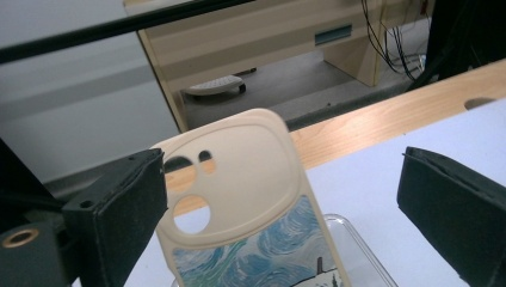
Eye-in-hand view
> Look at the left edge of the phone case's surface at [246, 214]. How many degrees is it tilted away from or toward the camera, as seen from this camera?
2 degrees toward
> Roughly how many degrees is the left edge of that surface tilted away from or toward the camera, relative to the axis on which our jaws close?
4 degrees toward
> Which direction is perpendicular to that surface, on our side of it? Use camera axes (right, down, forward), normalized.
x=0.06, y=-0.20, z=-0.98
